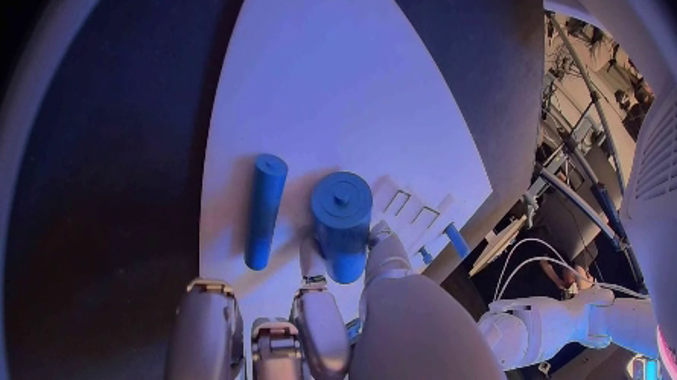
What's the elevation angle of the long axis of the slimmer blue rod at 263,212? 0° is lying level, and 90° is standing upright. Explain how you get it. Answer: Ends: upper 274,155; lower 254,270
Axis, lower to upper (right, down, forward): x=0.41, y=-0.80, z=-0.43
Up: x=0.48, y=0.59, z=-0.65
Result: 0°.
